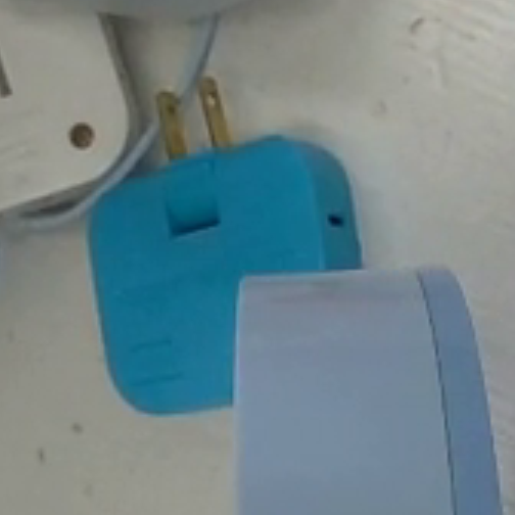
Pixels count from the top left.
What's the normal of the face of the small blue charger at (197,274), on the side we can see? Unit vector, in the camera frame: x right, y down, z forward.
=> [-0.57, -0.03, -0.82]
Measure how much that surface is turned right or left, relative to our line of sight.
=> 38 degrees left.
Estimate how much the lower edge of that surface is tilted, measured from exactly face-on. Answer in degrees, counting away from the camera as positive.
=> -1
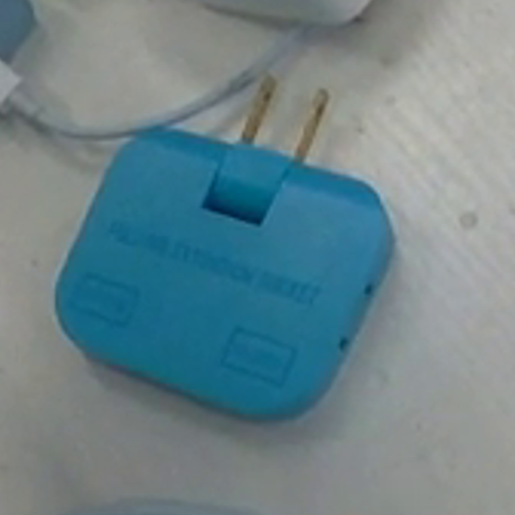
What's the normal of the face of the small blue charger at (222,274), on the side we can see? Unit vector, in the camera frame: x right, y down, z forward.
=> [-0.21, -0.28, -0.94]
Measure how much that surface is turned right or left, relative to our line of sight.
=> 14 degrees left.
